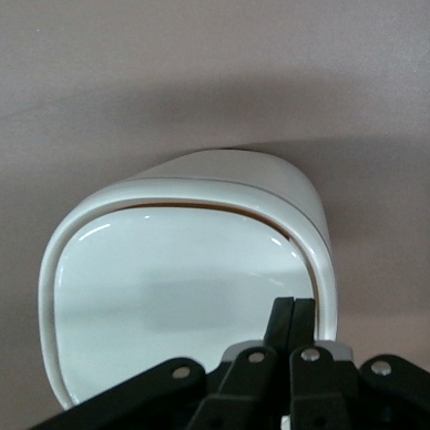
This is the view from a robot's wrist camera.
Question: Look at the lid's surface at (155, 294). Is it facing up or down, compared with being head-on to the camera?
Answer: Down.

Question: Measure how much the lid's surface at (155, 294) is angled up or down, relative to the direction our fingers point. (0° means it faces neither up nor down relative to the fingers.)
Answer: Down by 1 degree.

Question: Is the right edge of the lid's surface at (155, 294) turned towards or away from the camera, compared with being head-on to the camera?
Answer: Towards the camera.

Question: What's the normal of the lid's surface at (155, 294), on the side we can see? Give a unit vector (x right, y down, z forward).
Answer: [-0.19, 0.26, -0.95]

